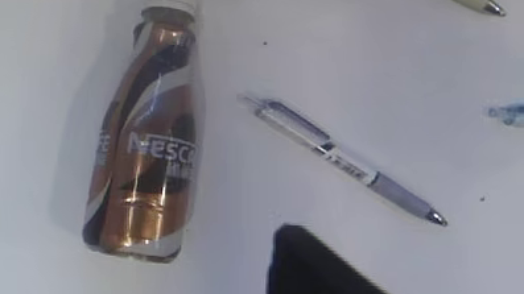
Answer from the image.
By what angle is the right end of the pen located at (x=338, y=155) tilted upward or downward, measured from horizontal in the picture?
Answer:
Down by 34 deg
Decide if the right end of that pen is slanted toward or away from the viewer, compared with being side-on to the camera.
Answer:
Away
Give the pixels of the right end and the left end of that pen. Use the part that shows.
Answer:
(x=444, y=227) and (x=244, y=90)
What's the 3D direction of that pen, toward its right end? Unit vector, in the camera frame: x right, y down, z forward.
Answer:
x=0.80, y=0.56, z=0.21
